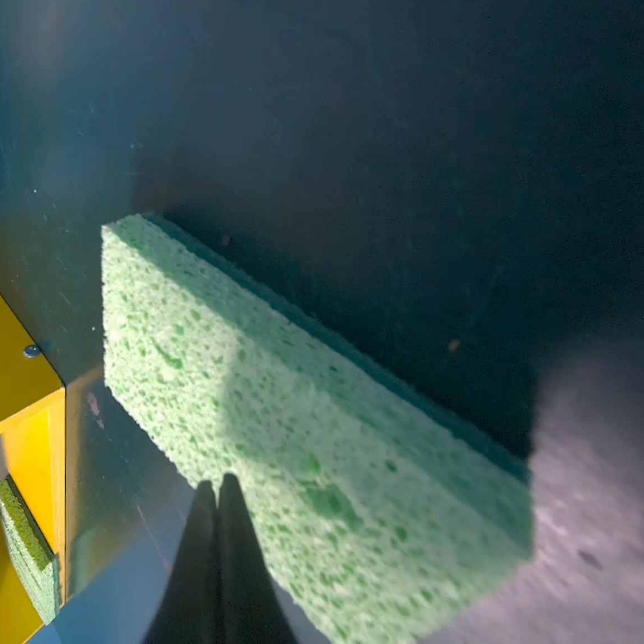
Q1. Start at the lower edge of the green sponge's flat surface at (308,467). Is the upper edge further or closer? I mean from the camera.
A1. Closer

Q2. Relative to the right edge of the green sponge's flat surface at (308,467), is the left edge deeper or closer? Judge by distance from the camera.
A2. Deeper

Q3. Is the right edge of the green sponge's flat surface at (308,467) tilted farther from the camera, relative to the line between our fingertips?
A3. No

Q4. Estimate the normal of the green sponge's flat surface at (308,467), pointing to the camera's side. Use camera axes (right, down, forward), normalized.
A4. (-0.43, 0.33, -0.84)

